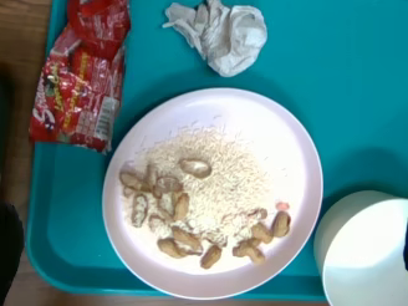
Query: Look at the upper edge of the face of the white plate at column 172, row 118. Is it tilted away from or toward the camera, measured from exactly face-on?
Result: Toward.
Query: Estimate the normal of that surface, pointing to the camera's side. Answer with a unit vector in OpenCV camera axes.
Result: x=0.16, y=0.28, z=-0.95
